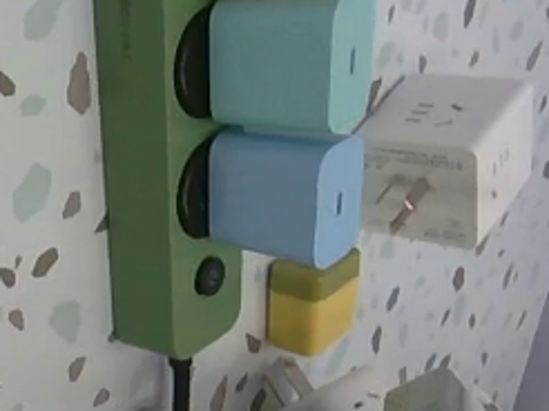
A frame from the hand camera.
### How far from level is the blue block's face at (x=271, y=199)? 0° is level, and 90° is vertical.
89 deg

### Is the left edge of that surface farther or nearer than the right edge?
Farther

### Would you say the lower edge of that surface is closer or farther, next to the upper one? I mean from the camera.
Farther

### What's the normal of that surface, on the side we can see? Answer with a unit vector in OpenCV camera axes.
x=-0.49, y=0.24, z=-0.84

